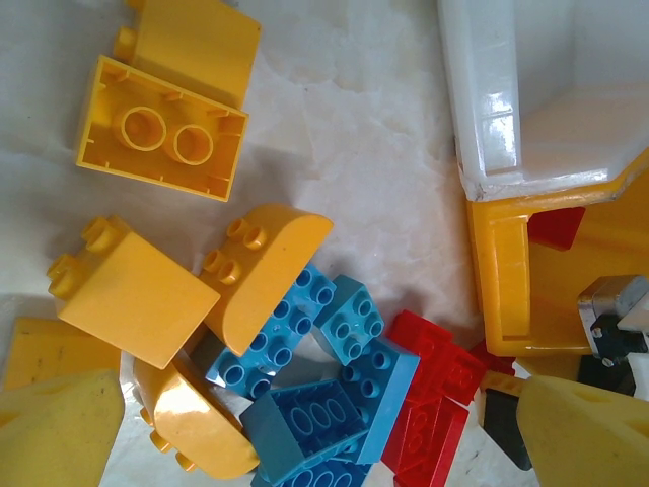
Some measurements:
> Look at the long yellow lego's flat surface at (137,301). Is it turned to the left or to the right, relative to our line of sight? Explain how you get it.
Normal (right, down, forward): (0.58, 0.22, -0.78)
Result: Right.
